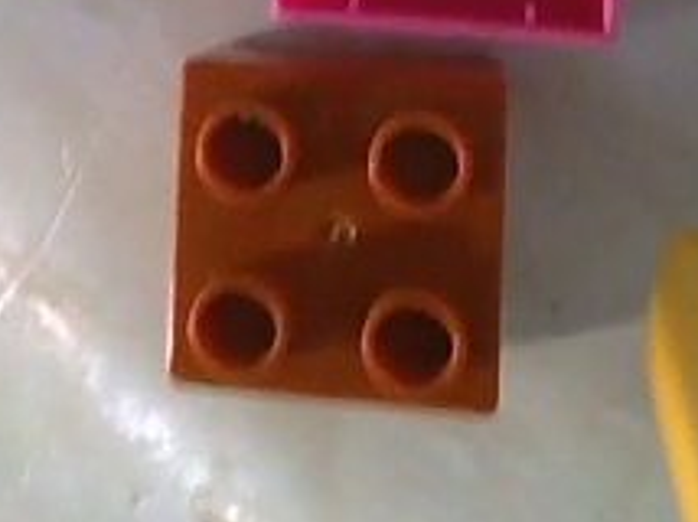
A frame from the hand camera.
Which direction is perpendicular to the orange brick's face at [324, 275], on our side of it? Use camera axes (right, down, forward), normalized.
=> x=-0.09, y=0.18, z=-0.98
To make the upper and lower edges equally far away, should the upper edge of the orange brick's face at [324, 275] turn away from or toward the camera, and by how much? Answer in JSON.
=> {"turn": "away", "degrees": 11}
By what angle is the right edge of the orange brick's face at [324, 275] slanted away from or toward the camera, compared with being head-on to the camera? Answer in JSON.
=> {"direction": "toward", "degrees": 6}
